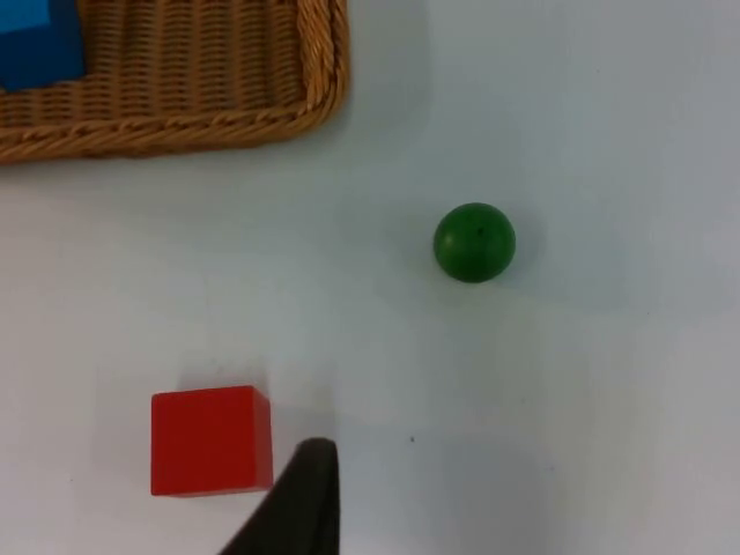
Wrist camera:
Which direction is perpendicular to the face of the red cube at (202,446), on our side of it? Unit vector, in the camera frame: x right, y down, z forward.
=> x=-0.02, y=-0.33, z=-0.94
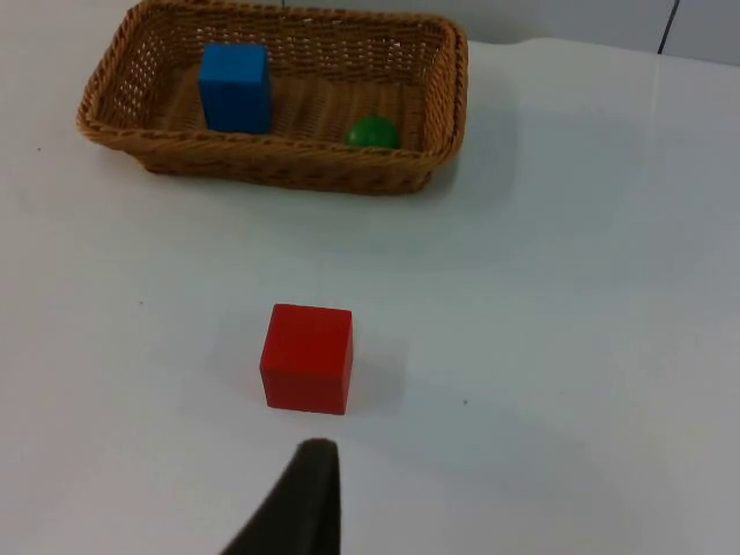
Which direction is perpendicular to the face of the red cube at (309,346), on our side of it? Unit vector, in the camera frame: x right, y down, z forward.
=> x=0.02, y=-0.64, z=-0.77
